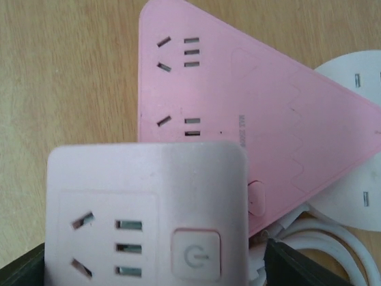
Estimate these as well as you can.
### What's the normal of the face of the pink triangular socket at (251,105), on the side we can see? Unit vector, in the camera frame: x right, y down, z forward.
(-0.07, -0.17, -0.98)

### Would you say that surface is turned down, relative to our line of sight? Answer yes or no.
No

